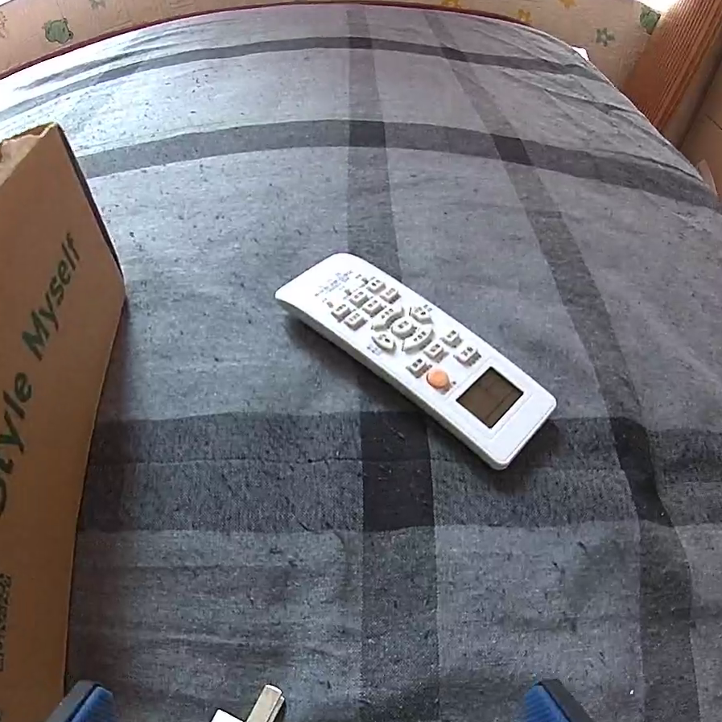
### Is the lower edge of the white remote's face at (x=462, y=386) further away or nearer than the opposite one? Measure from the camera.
nearer

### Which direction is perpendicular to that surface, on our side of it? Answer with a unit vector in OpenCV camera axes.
[0.06, -0.59, -0.80]

